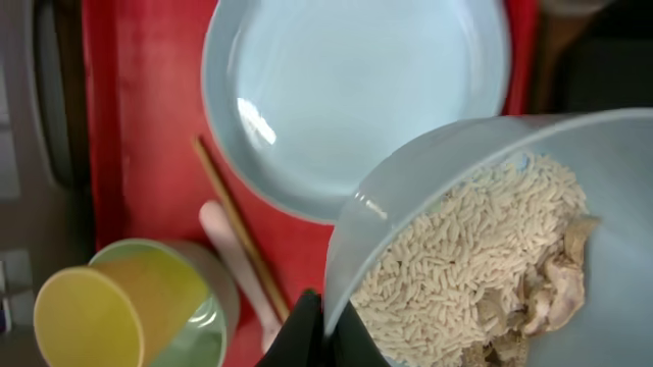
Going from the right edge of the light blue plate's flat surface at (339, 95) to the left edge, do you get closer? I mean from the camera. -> No
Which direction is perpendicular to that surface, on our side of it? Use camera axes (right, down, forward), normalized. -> [-0.22, 0.14, -0.97]
